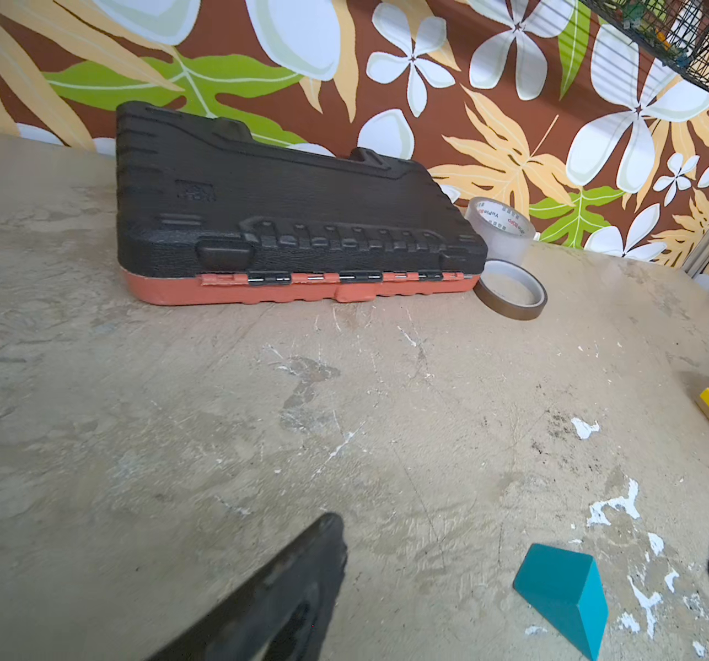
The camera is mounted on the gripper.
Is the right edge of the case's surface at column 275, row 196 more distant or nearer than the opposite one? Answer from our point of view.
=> more distant
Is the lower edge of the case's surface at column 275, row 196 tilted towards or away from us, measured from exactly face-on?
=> towards us
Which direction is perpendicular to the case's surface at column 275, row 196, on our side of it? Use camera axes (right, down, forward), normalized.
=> (0.14, -0.73, -0.67)
